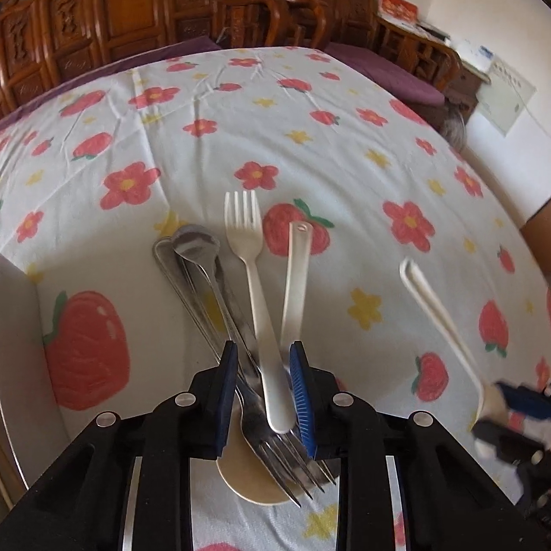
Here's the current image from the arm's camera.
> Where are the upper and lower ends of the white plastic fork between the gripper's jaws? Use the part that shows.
[237, 191] and [284, 433]
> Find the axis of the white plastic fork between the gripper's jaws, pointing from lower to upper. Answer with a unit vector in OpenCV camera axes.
[-0.20, -0.78, 0.60]
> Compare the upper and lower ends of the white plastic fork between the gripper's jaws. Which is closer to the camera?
lower
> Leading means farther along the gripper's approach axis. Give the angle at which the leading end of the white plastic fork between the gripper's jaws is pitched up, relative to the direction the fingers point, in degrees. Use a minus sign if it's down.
38
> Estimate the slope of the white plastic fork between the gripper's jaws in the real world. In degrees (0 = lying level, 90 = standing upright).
13°
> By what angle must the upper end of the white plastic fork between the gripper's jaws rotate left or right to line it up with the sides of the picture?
turn it right by 11°
